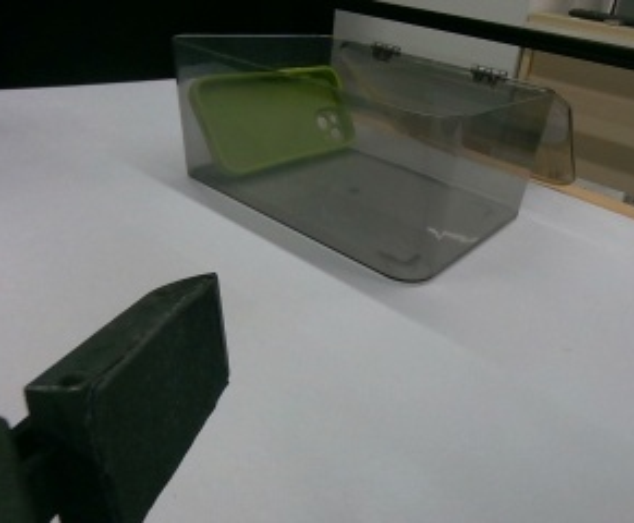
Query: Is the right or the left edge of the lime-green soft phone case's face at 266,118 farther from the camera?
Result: Left
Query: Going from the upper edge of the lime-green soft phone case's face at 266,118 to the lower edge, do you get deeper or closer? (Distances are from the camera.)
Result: Deeper
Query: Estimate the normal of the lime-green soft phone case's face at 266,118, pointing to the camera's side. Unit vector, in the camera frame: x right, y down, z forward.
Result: [-0.70, 0.36, -0.62]
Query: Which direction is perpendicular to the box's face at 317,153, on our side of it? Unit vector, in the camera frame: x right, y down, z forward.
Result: [-0.69, 0.36, -0.62]
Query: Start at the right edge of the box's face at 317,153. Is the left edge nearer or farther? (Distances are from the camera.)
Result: Farther
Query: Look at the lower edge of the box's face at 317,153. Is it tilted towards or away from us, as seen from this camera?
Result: Away
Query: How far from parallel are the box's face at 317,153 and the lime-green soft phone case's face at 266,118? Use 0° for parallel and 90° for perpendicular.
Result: 0 degrees
